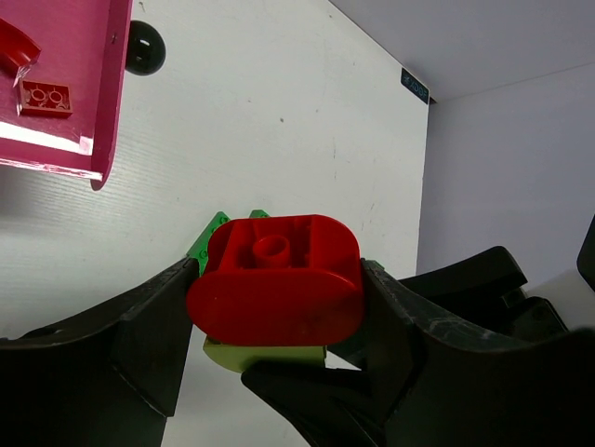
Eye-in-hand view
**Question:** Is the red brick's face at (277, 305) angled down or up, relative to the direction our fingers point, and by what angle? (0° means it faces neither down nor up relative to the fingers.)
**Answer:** up by 20 degrees

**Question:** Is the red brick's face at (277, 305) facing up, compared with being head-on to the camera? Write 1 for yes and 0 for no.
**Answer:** 0

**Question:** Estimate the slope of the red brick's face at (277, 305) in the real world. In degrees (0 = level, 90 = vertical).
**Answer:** 54 degrees

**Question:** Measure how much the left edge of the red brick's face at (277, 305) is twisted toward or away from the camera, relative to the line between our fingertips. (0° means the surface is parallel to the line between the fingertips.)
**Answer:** away by 3 degrees

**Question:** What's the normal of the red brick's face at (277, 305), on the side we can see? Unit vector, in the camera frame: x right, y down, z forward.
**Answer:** (-0.05, 0.50, -0.86)

